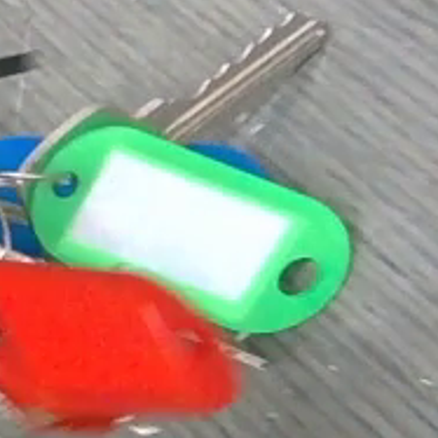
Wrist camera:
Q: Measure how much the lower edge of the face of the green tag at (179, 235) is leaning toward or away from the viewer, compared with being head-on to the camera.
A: toward the viewer by 2 deg
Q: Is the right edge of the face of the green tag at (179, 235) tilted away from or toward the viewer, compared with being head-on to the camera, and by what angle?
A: toward the viewer by 12 deg
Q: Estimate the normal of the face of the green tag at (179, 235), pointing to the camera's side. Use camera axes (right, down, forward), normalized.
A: [-0.18, -0.05, -0.98]
